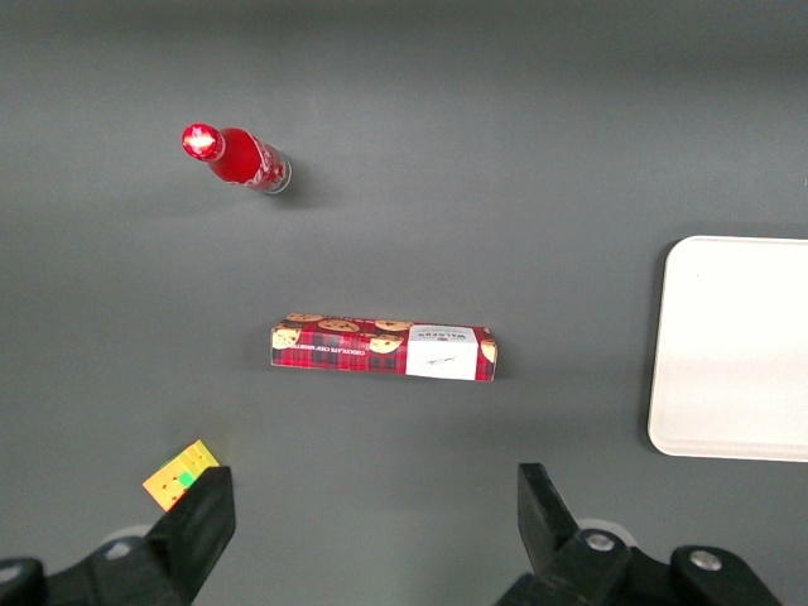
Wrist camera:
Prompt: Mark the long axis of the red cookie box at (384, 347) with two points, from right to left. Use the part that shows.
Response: (496, 356) and (271, 337)

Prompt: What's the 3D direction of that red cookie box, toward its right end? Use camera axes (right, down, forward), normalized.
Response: [1.00, 0.08, -0.06]

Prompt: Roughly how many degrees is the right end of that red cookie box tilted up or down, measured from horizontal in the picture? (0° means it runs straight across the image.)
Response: Down by 5°.

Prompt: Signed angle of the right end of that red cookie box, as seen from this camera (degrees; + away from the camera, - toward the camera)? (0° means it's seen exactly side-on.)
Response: -5

